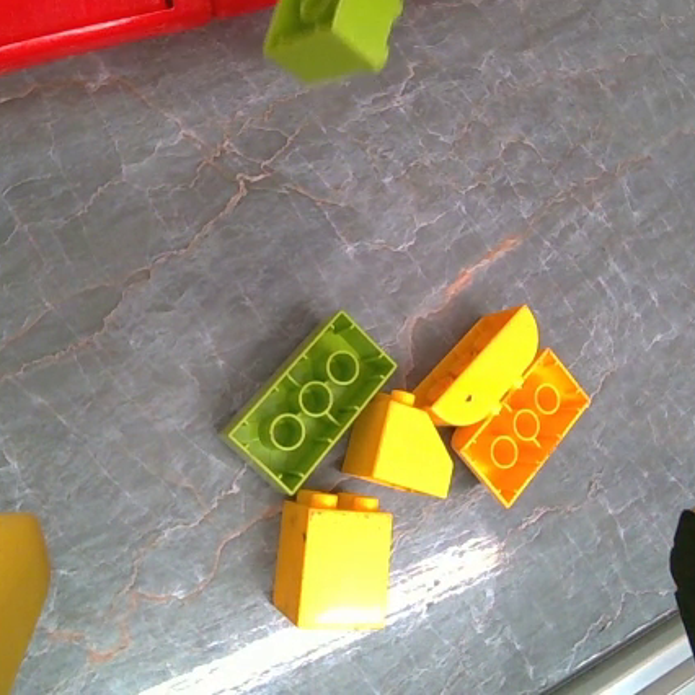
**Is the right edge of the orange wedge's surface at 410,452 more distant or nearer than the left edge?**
more distant

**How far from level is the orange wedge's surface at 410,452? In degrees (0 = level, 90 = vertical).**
4°

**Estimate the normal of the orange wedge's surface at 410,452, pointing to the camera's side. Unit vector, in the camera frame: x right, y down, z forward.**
(0.33, -0.08, -0.94)

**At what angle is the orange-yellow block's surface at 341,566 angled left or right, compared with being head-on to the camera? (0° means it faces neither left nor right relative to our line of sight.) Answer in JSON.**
{"direction": "right", "degrees": 20}

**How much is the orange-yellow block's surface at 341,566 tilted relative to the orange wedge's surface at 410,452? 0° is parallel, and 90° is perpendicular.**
2°

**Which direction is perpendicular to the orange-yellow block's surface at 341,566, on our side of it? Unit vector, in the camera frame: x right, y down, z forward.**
(0.34, -0.11, -0.93)

